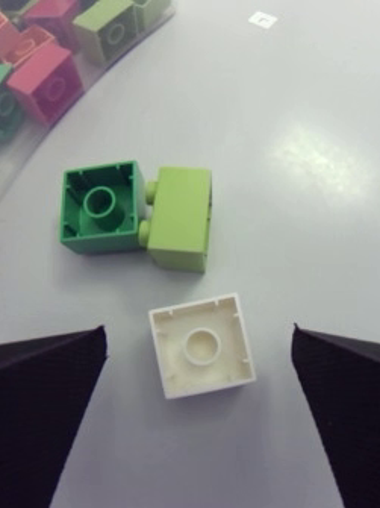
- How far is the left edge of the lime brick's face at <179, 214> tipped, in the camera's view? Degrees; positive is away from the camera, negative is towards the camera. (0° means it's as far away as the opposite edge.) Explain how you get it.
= Normal (right, down, forward): (-0.06, -0.25, -0.97)
Result: 5
